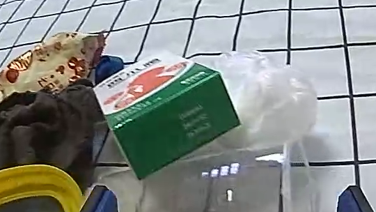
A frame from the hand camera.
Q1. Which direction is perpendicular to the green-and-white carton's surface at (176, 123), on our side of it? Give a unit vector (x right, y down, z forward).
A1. (0.24, 0.13, -0.96)

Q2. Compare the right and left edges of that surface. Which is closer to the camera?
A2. Left.

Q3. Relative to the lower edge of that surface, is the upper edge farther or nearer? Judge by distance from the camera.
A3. Nearer.

